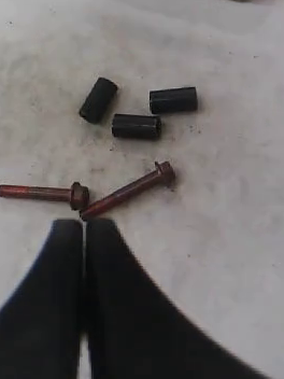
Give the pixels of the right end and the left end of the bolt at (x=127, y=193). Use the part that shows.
(x=173, y=170) and (x=81, y=216)
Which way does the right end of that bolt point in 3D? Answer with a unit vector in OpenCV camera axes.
x=0.88, y=-0.45, z=-0.15
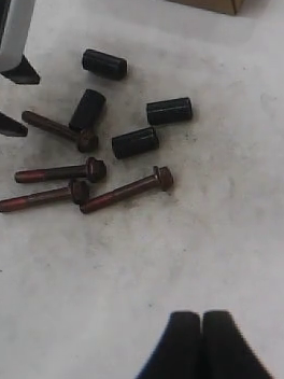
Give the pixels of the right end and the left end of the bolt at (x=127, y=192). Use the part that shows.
(x=172, y=174) and (x=81, y=210)
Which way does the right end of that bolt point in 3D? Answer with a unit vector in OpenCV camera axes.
x=0.90, y=-0.35, z=-0.26
